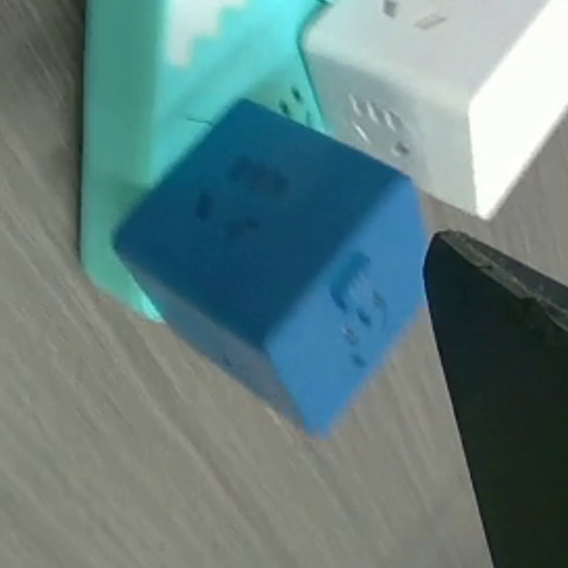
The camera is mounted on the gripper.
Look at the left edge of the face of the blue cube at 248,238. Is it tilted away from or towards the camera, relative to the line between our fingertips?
Away from the camera.

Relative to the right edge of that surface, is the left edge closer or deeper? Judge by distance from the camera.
Deeper.

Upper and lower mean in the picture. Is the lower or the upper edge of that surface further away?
The upper edge.

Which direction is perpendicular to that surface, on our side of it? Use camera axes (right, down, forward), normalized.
(-0.24, -0.43, -0.87)

